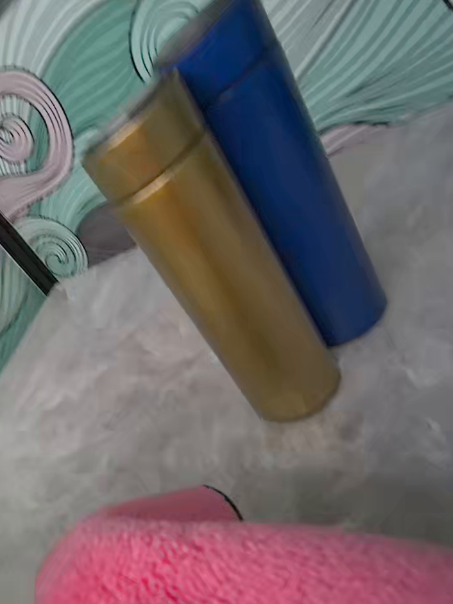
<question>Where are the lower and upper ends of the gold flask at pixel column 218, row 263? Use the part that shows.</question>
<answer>column 309, row 415 and column 126, row 108</answer>
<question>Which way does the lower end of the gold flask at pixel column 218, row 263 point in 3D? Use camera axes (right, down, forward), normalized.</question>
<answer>[0.46, 0.71, 0.53]</answer>
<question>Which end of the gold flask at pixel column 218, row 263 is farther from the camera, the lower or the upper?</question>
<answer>Lower</answer>
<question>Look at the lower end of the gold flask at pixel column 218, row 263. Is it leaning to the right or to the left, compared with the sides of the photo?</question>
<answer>Right</answer>
